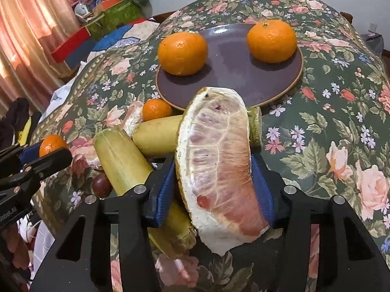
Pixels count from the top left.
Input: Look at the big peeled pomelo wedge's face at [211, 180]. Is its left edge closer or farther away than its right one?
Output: Closer
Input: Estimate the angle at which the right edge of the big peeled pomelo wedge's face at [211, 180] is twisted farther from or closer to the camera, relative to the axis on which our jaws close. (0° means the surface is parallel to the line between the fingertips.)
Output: 11° farther
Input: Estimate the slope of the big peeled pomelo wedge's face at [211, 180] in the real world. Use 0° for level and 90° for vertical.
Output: 26°
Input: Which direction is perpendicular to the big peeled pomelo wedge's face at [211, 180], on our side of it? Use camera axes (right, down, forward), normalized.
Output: x=0.09, y=-0.20, z=-0.98
